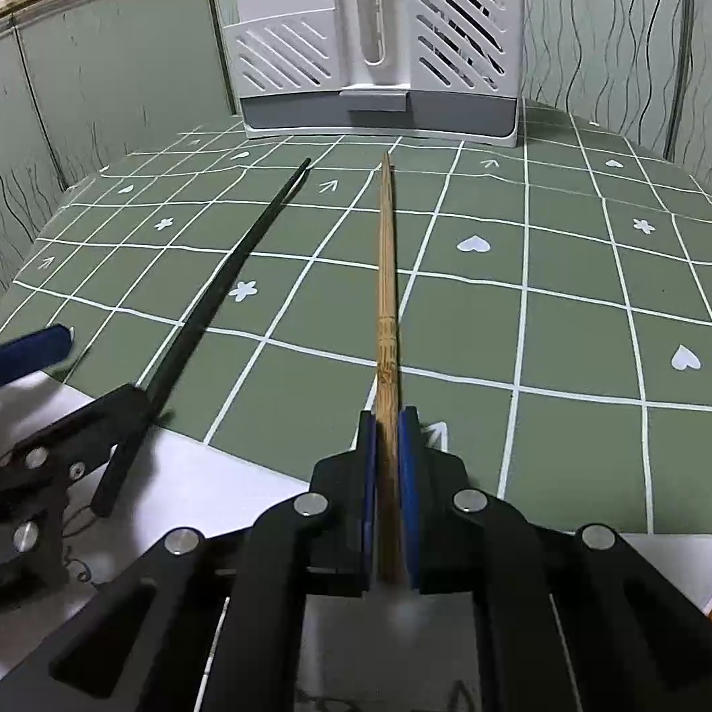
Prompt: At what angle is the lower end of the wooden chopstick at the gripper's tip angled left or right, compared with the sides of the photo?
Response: 0 degrees

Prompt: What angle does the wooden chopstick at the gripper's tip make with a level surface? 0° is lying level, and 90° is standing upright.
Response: 0 degrees

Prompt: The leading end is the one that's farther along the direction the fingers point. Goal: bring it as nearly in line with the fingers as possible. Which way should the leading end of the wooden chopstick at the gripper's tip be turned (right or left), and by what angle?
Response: 0 degrees

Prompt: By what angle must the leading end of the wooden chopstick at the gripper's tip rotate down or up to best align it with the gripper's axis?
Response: Turn it down by 31 degrees

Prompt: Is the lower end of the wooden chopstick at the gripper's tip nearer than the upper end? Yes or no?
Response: Yes

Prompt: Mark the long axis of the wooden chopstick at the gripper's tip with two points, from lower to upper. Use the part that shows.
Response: (388, 583) and (386, 153)

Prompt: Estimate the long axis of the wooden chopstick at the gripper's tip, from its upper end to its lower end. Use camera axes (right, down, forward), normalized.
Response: x=-0.05, y=0.76, z=-0.64

